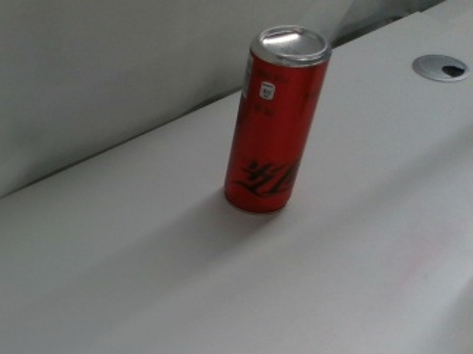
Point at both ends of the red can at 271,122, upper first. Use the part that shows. 294,26 and 250,211
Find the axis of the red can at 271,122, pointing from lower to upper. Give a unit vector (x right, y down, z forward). (0.16, -0.85, -0.50)
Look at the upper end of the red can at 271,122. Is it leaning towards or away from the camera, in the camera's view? Towards.
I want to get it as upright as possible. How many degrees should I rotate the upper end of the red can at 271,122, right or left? Turn it left by 2°.
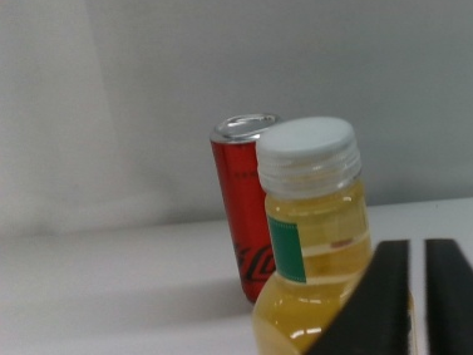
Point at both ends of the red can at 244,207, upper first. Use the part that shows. 225,117 and 263,299
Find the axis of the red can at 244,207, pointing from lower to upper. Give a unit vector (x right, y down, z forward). (-0.19, -0.90, -0.38)
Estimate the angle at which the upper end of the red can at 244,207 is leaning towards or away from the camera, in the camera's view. Towards by 26°.
